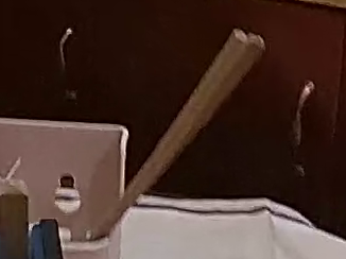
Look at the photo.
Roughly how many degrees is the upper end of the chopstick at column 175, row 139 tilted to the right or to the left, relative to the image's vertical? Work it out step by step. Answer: Ends: upper column 255, row 33; lower column 92, row 243
Result: 38° to the right.
